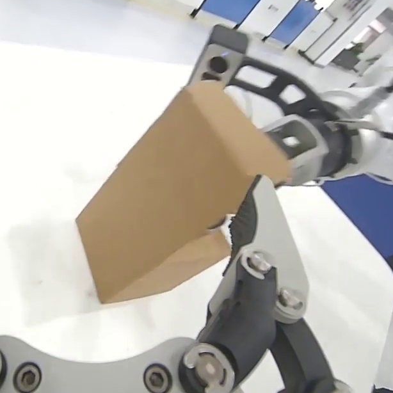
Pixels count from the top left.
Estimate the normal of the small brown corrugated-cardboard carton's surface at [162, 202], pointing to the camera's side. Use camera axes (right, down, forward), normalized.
x=-0.61, y=0.08, z=-0.79

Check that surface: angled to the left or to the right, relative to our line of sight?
To the left

